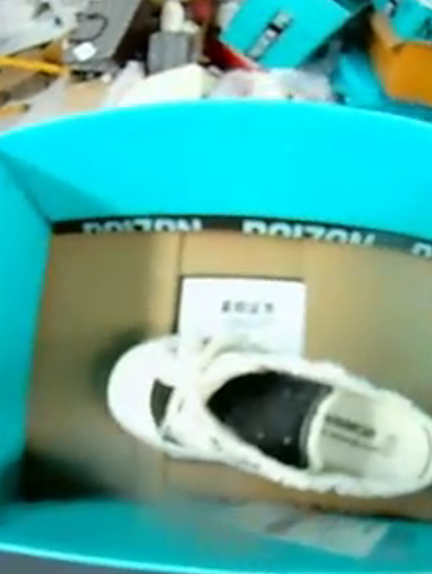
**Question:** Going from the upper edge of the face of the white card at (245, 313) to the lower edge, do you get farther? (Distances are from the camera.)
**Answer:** no

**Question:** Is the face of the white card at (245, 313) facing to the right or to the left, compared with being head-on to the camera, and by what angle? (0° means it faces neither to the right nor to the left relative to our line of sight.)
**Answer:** 2 degrees to the left

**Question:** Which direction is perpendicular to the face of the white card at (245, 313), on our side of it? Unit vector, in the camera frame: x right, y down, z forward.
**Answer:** x=-0.10, y=-0.37, z=-0.92

